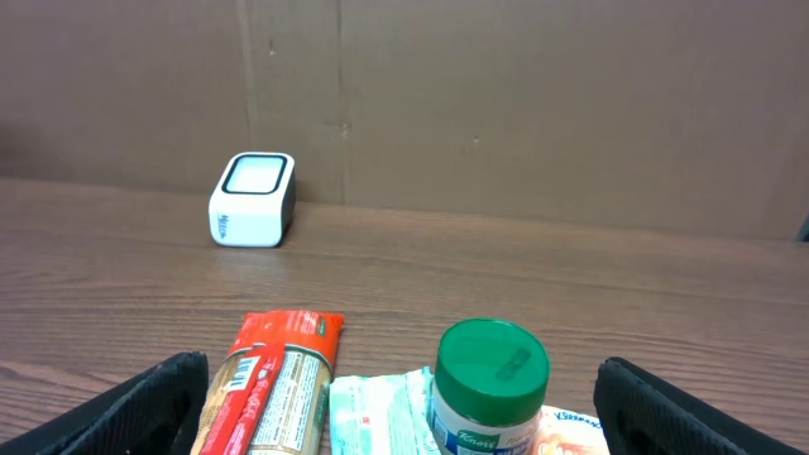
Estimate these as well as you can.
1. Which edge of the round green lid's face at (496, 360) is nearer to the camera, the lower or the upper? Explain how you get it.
Normal (right, down, forward): [0.01, -0.85, -0.53]
Result: the lower edge
